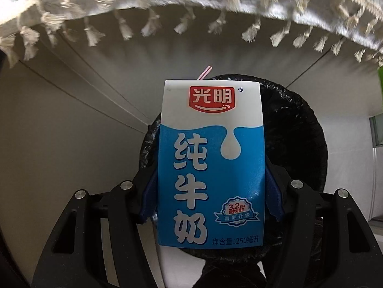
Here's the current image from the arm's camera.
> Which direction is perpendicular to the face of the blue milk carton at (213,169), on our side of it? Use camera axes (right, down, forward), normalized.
[-0.11, -0.15, -0.98]
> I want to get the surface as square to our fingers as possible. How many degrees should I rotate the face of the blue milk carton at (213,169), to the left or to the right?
Turn it 1 deg right
